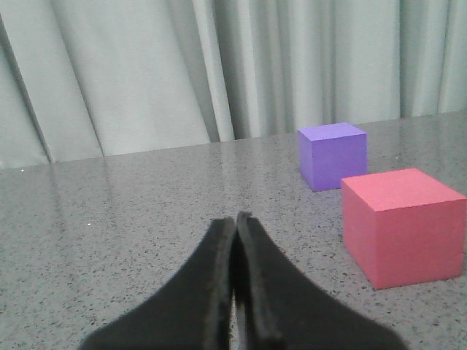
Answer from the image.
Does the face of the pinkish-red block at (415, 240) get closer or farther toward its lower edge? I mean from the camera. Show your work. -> Normal (right, down, forward): x=0.04, y=0.35, z=-0.94
Result: Farther
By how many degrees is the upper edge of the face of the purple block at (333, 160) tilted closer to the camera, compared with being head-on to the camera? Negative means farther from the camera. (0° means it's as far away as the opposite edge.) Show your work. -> Normal (right, down, forward): x=0.06, y=0.35, z=-0.94
Result: 19
